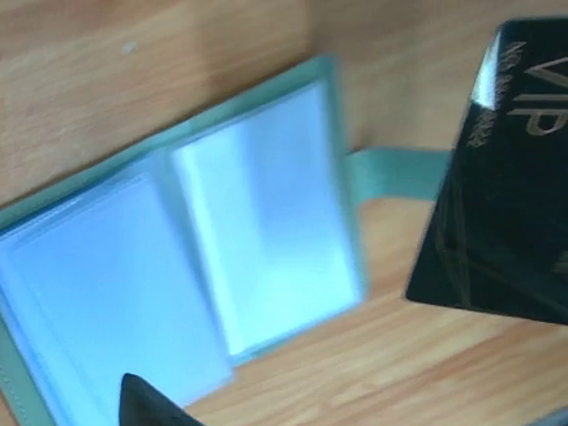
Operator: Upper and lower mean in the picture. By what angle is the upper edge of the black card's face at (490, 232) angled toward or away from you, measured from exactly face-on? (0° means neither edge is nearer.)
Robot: 27° toward me
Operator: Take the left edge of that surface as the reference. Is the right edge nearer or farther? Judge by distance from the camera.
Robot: Nearer
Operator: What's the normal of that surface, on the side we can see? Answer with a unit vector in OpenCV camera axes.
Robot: (-0.37, 0.43, -0.82)
